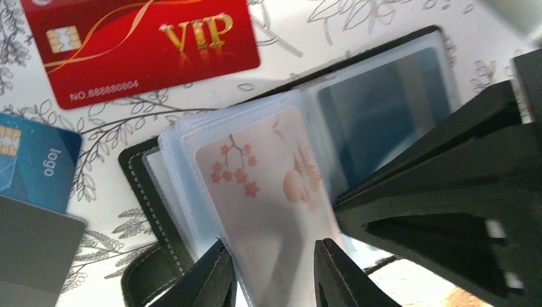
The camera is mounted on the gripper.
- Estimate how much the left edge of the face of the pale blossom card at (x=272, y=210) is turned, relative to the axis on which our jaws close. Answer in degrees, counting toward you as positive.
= 40
